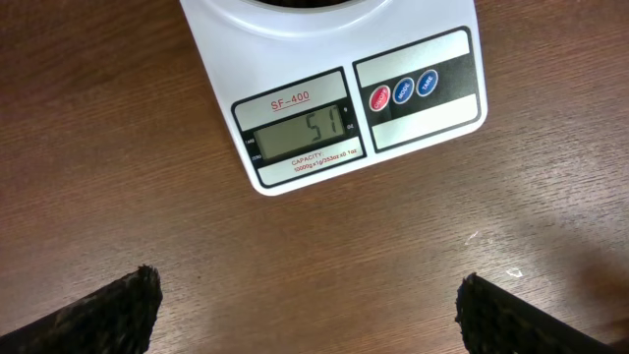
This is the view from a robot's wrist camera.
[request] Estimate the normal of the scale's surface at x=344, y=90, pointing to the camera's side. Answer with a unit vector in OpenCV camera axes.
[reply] x=0.06, y=0.31, z=-0.95
